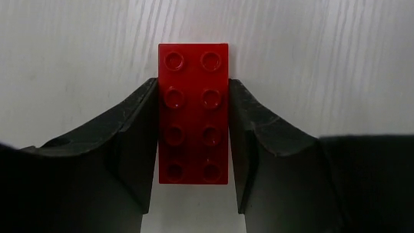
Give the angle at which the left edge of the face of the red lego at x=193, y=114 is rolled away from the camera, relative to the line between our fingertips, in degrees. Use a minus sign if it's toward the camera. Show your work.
Normal (right, down, forward): (-0.03, 0.16, -0.99)
Line between the fingertips: (1.00, -0.01, 0.00)
Result: 2
